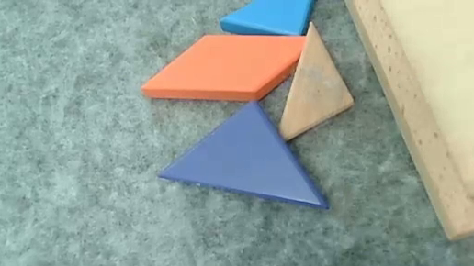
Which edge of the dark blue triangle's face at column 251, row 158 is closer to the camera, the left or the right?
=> right
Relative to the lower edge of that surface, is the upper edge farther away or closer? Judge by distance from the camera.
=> farther away
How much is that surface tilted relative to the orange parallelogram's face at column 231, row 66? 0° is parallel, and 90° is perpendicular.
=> 12 deg
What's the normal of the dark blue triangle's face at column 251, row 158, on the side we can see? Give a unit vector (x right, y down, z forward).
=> x=-0.29, y=-0.22, z=-0.93
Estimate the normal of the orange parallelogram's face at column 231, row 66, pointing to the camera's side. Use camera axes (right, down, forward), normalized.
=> x=-0.22, y=-0.42, z=-0.88
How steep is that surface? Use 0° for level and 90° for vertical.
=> 1 deg
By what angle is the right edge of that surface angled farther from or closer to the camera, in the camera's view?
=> closer by 16 deg
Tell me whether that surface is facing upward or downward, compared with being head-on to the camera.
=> up
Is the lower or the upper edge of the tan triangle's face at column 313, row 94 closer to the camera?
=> lower
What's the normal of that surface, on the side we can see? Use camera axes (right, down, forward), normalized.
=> x=-0.10, y=-0.18, z=-0.98
